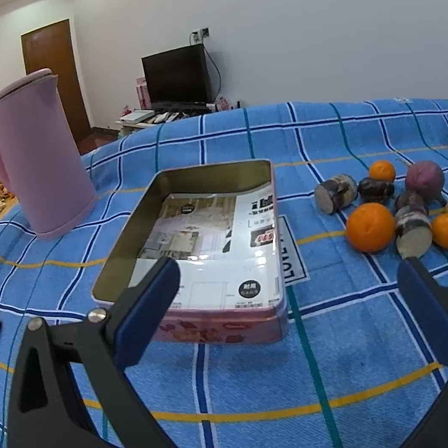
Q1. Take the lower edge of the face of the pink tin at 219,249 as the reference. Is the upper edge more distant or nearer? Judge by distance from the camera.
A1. more distant

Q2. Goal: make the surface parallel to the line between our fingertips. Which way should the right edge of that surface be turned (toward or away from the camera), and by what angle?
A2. turn it 5° away from the camera

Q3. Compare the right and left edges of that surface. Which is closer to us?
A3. right

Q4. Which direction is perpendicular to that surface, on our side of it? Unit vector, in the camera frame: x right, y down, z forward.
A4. (-0.21, -0.75, -0.63)

